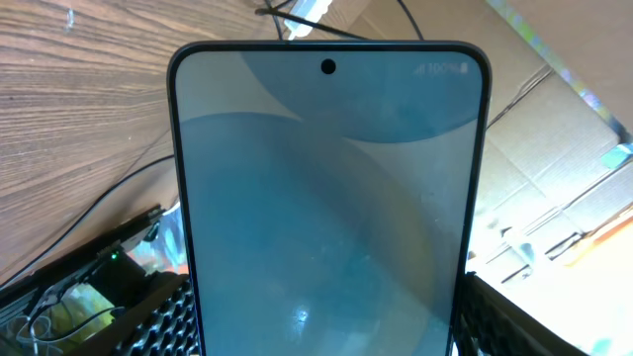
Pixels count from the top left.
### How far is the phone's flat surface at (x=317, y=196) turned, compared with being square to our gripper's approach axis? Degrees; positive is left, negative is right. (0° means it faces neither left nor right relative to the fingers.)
0

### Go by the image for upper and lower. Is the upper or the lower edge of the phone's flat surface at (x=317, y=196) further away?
the lower edge

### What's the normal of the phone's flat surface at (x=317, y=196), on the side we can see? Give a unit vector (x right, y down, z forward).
(-0.01, 0.27, -0.96)

